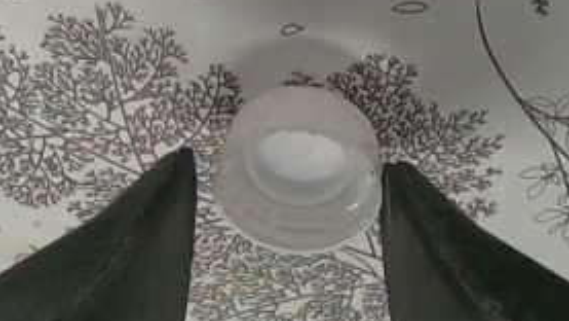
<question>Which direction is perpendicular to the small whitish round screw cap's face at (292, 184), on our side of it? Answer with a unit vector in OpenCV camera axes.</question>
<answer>(-0.08, 0.21, -0.98)</answer>
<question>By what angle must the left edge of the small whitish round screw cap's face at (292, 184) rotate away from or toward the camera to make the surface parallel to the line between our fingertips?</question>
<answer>turn it 3° toward the camera</answer>
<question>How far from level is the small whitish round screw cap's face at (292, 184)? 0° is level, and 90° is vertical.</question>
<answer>28°</answer>
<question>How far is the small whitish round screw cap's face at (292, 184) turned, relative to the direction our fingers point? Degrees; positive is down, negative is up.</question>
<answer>-44</answer>
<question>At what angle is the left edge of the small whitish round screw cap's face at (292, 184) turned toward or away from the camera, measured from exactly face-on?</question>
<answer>4° away from the camera</answer>
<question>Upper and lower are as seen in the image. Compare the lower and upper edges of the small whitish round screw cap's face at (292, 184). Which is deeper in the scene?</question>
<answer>the lower edge</answer>
